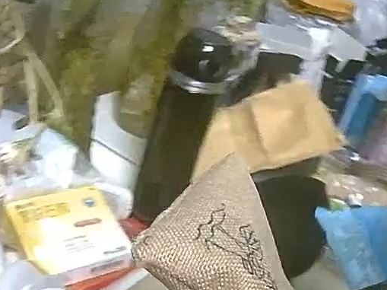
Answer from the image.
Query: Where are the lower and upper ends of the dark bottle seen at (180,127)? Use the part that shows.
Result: (145,223) and (217,33)
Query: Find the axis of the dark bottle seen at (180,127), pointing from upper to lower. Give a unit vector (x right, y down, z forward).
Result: x=-0.33, y=0.84, z=0.43
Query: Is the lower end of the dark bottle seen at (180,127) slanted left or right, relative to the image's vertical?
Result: left
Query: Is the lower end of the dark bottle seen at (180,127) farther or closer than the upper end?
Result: farther
